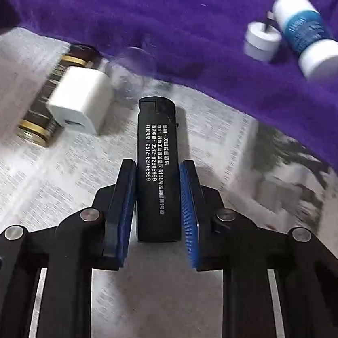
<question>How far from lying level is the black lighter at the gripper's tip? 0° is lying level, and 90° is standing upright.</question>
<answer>1 degree.</answer>
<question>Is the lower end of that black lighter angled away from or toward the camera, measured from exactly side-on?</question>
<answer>Toward.</answer>
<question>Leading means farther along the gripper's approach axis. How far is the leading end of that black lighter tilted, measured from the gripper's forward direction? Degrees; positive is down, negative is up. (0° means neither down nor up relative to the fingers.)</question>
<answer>-41</answer>
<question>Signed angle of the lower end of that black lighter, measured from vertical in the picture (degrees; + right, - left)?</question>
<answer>2</answer>
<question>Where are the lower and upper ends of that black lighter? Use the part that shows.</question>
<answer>(159, 243) and (154, 96)</answer>
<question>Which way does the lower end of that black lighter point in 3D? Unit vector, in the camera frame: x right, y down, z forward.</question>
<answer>x=0.05, y=0.94, z=-0.33</answer>
